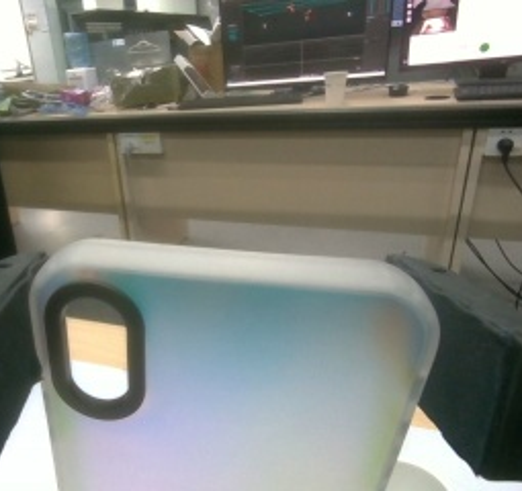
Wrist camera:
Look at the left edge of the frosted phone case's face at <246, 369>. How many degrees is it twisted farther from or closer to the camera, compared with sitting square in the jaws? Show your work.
Normal (right, down, forward): x=0.07, y=0.35, z=-0.93
Line between the fingertips: x=0.98, y=0.01, z=0.20
Result: farther by 7°

